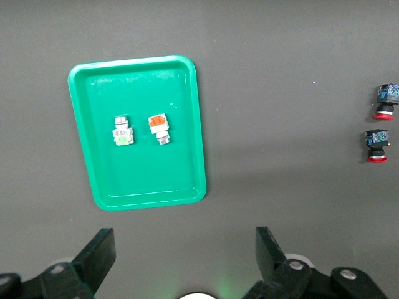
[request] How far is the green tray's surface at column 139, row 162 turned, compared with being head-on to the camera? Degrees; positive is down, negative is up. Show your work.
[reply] Normal (right, down, forward): [0.03, 0.24, -0.97]
Result: 17
